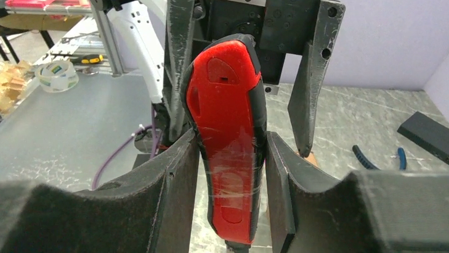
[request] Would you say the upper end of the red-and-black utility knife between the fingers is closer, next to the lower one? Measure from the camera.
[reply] yes
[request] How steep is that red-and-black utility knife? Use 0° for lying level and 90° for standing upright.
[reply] 77 deg
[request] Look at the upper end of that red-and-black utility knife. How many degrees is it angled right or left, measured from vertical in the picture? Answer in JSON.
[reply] {"direction": "left", "degrees": 6}
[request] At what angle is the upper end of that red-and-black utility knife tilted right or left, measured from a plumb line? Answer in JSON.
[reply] {"direction": "left", "degrees": 6}
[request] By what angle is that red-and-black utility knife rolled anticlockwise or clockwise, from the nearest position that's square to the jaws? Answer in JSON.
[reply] {"direction": "anticlockwise", "degrees": 3}
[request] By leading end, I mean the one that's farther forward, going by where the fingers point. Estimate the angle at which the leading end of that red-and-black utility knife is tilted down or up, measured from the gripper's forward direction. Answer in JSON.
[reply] {"direction": "up", "degrees": 70}
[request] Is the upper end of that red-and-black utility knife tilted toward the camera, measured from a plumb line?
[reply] no
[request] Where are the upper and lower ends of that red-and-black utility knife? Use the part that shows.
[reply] <217, 35> and <240, 245>
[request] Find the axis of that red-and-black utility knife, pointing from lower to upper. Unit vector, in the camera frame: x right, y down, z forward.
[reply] [-0.10, -0.82, -0.56]
